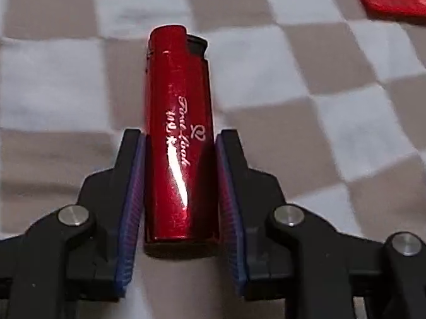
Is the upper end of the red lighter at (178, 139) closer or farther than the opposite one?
Farther.
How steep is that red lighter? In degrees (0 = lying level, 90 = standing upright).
1°.
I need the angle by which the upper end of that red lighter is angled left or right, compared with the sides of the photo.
2° left.
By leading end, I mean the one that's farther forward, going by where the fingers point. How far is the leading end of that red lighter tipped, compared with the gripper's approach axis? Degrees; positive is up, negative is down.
36
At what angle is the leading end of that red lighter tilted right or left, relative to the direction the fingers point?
2° left.
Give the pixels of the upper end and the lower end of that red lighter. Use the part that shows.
(174, 25) and (183, 252)
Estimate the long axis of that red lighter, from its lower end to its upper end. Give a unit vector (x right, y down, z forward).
[-0.08, -0.93, 0.36]
